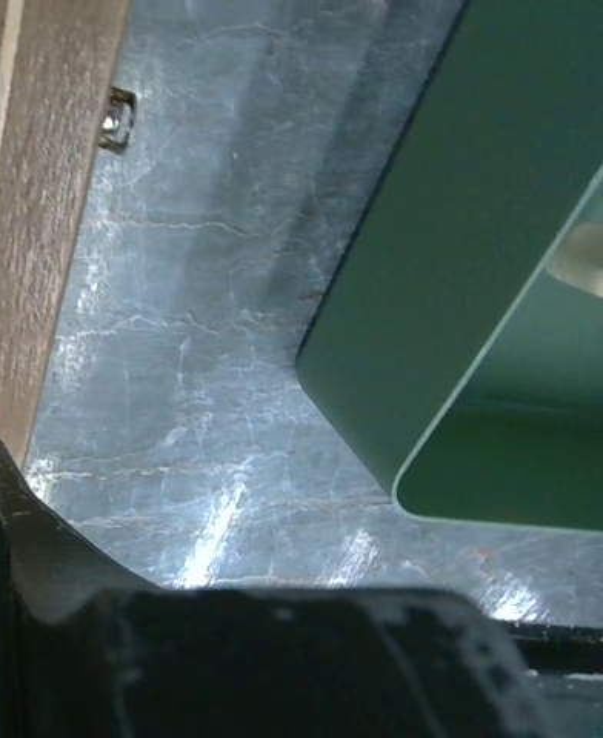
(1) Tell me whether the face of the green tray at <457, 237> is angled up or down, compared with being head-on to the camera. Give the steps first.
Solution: Normal (right, down, forward): x=-0.84, y=-0.14, z=-0.52
Result: up
